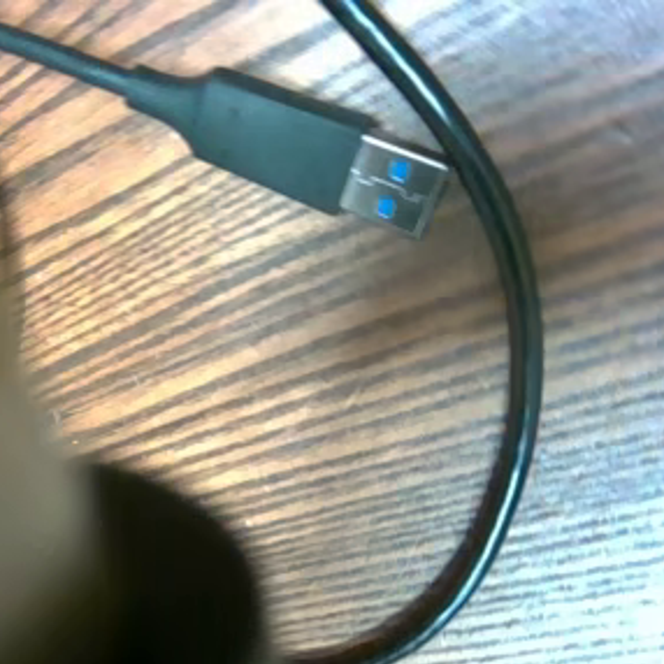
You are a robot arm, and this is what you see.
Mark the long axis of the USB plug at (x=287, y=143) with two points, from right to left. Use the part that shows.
(x=437, y=202) and (x=132, y=82)
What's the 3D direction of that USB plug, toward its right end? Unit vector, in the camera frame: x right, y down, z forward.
[0.90, 0.41, -0.14]
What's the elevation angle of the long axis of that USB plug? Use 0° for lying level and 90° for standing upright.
0°
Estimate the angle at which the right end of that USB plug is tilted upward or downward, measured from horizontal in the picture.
Down by 21°
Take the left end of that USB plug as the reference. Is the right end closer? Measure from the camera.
Yes
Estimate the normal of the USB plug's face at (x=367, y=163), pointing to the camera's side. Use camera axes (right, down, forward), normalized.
[-0.23, 0.28, -0.93]
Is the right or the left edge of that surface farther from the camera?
Left
